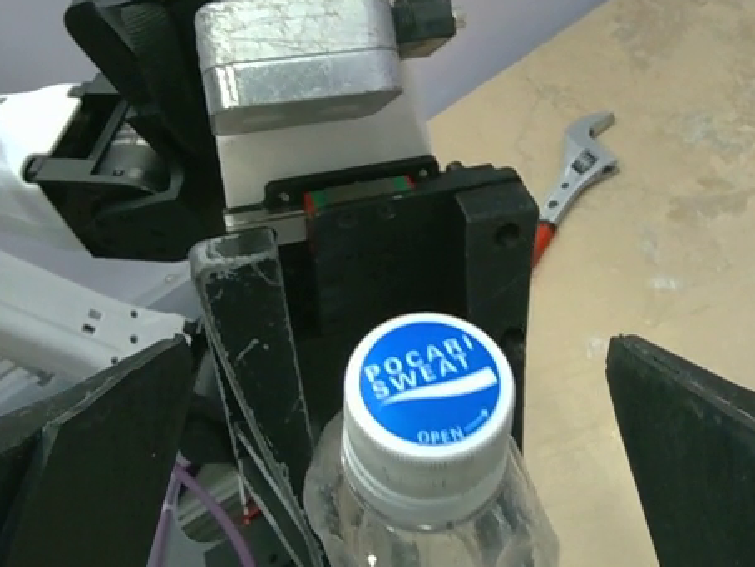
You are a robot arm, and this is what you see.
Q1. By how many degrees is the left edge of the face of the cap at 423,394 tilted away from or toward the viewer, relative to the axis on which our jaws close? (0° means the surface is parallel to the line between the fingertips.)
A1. 0°

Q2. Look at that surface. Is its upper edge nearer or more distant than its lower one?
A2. more distant

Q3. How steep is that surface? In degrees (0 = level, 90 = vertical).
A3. 29°

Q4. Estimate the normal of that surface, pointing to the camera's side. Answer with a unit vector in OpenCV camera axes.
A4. (-0.03, -0.66, -0.75)

